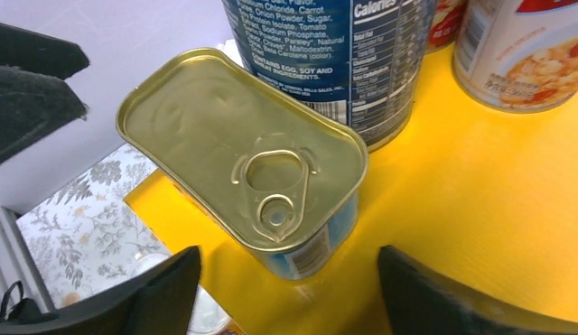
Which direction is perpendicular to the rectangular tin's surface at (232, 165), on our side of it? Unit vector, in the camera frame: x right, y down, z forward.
x=-0.11, y=-0.55, z=-0.83
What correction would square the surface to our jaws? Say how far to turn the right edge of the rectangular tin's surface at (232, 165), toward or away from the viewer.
Turn it away from the viewer by 5°.
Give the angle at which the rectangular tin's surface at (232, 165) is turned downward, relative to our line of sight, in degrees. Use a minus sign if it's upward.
-34
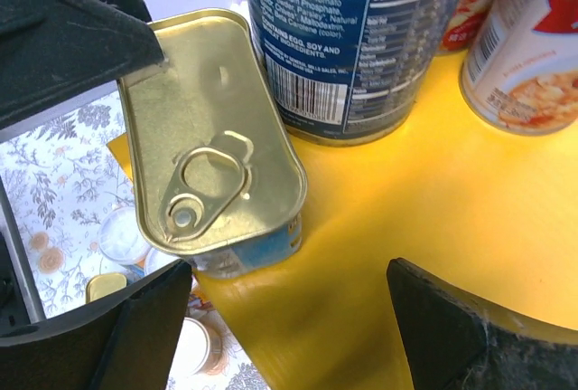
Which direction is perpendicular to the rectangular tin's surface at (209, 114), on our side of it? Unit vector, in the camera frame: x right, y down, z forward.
x=-0.03, y=-0.44, z=-0.90
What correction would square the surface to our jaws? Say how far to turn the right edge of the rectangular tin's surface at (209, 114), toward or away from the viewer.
0°.
